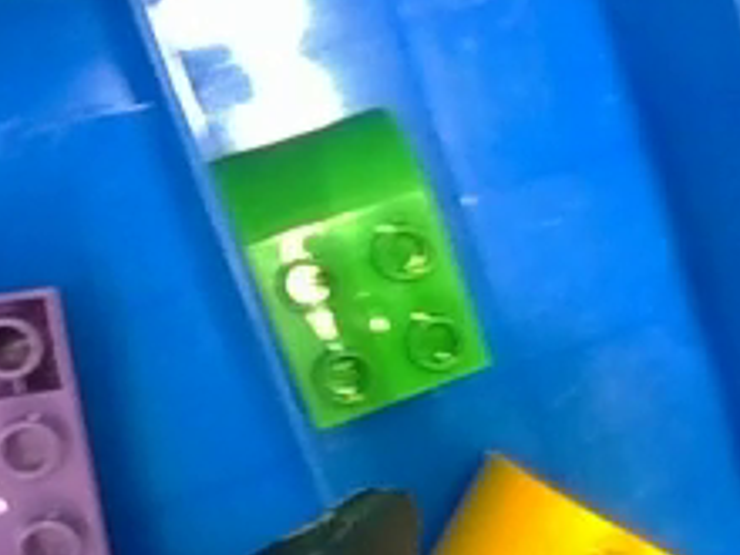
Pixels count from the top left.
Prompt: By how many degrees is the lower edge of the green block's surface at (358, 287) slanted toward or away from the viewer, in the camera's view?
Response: away by 3°

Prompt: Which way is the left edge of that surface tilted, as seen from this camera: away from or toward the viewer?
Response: toward

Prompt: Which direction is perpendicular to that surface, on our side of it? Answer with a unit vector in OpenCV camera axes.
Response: [0.15, 0.05, -0.99]

